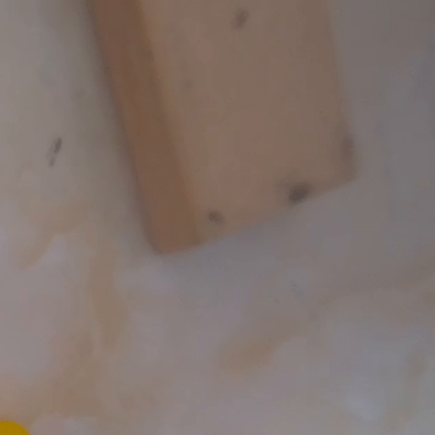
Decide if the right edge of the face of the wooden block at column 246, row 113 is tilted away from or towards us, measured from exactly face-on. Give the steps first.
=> Normal (right, down, forward): x=0.47, y=-0.12, z=-0.88
Result: Away
